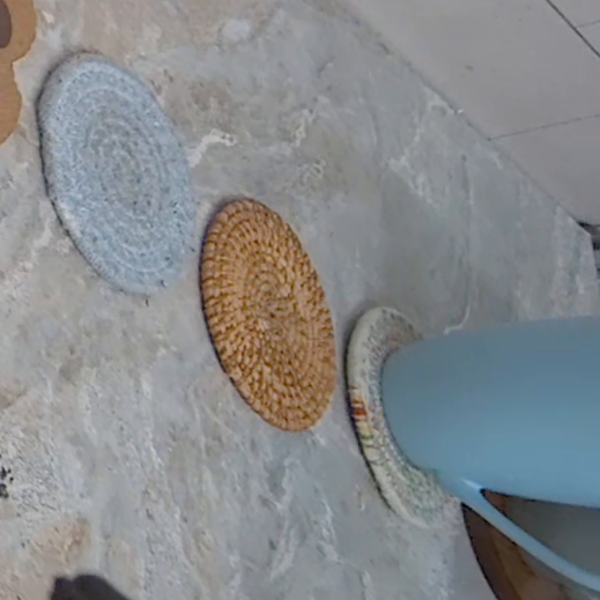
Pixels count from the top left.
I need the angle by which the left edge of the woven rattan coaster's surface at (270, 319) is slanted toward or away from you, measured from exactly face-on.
62° toward
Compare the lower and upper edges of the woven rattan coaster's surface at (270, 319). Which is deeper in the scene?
upper
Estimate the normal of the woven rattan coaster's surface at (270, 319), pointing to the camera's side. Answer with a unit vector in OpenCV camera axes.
[0.88, -0.14, -0.45]
